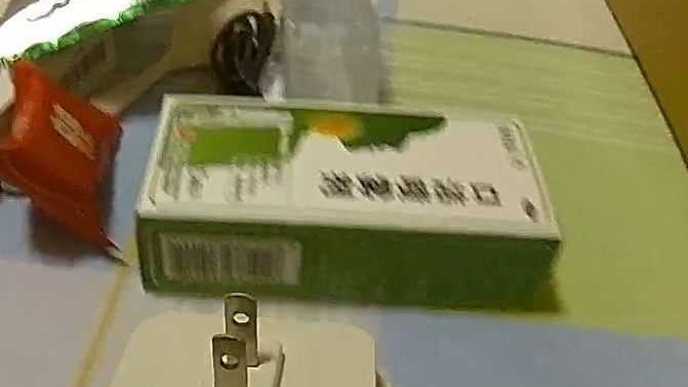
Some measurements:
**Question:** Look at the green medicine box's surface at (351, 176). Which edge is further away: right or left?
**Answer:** The right edge

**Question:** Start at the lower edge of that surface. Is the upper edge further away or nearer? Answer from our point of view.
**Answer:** Further away

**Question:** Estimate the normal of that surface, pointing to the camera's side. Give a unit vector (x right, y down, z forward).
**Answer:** [0.09, -0.75, -0.66]

